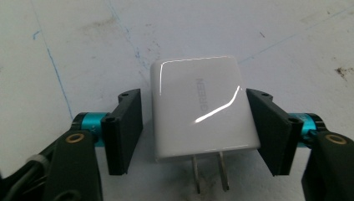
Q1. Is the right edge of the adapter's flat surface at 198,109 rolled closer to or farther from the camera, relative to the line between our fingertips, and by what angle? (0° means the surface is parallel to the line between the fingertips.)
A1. farther from the camera by 2 deg

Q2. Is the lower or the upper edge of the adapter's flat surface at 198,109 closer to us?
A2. the lower edge

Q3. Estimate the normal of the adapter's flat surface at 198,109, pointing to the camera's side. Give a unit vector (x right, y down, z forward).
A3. [0.04, -0.38, -0.93]

